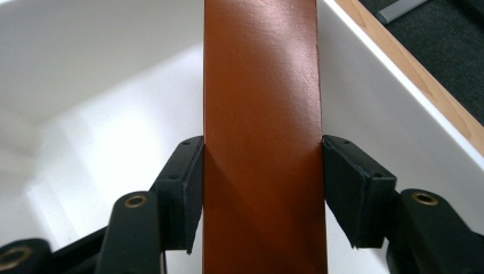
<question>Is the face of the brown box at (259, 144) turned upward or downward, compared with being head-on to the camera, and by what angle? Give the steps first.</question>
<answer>Normal (right, down, forward): (0.02, -0.11, -0.99)
Result: 5 deg upward</answer>
